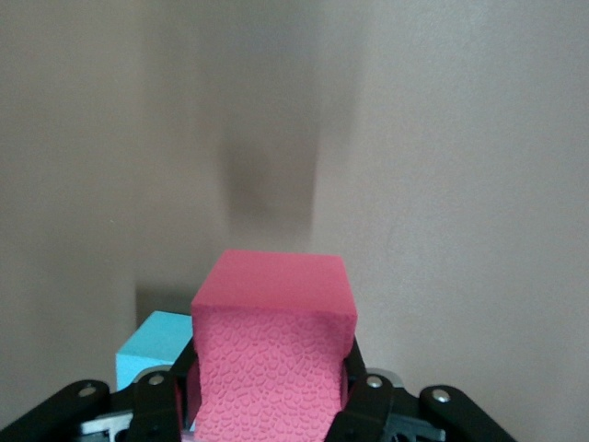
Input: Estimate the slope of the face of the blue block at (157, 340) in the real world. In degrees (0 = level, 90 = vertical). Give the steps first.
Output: Normal (right, down, forward): [0.02, -0.97, -0.24]
Up: [-0.13, 0.25, -0.96]
Result: 90°
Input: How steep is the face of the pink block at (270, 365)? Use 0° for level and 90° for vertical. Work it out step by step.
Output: Normal (right, down, forward): [-0.02, 0.18, -0.98]
Up: [-0.13, 0.25, -0.96]
Result: 8°
